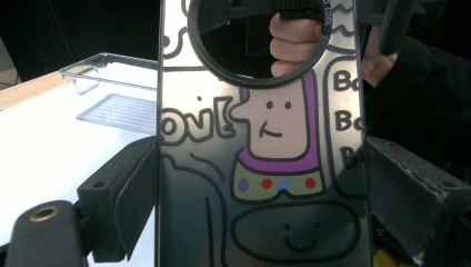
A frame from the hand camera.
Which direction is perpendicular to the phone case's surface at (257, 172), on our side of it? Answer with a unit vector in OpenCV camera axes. x=0.01, y=-0.07, z=-1.00
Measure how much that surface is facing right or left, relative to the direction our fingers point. 1° right
